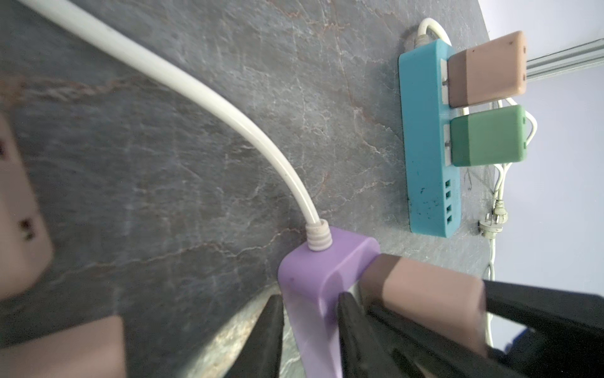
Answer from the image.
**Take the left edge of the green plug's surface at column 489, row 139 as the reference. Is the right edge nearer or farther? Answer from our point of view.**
nearer

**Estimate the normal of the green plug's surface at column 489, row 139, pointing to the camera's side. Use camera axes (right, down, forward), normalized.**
x=-0.77, y=0.19, z=-0.60

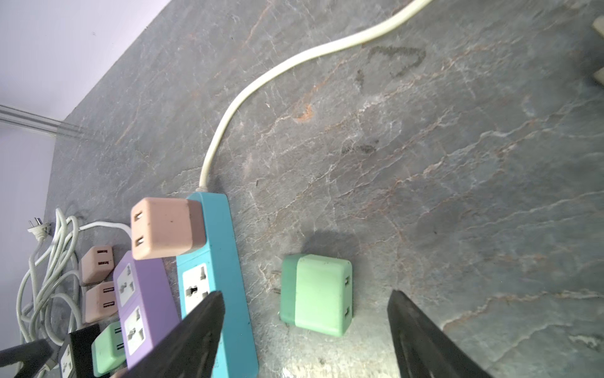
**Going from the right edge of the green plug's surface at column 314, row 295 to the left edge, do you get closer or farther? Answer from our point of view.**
farther

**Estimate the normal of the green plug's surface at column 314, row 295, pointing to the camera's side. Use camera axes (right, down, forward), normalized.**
x=-0.43, y=-0.11, z=-0.90

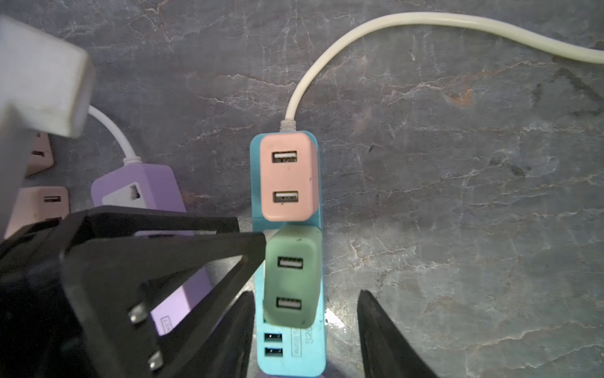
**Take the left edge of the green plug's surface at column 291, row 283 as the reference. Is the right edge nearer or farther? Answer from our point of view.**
nearer

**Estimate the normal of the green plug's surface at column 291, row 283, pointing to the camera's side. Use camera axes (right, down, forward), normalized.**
x=-0.14, y=-0.01, z=-0.99

